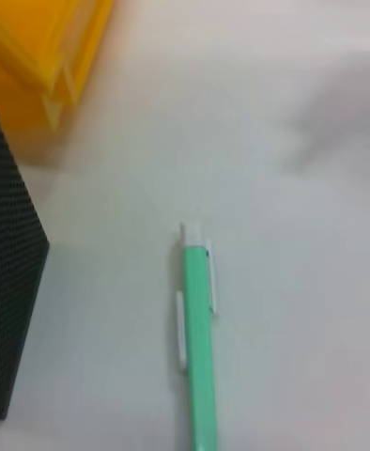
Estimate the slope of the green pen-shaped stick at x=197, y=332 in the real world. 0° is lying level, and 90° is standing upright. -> 1°
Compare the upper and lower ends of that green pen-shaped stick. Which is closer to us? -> the lower end
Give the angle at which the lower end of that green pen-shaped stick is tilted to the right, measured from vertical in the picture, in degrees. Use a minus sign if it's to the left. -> 2
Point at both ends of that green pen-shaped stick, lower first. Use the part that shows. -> x=201, y=450 and x=193, y=223
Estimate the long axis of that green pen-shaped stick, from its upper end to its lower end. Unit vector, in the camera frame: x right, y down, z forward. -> (0.02, 0.91, -0.41)
